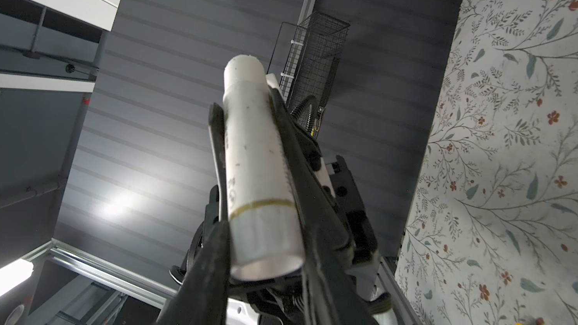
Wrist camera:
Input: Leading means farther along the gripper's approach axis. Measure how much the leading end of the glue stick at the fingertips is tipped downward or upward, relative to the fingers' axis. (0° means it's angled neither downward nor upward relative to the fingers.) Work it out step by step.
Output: Ends: upper (x=241, y=55); lower (x=270, y=279)
Axis, lower to upper (right, down, forward): [-0.20, -0.87, 0.46]
Fingers: [-0.07, -0.67, 0.74]
Result: 19° upward
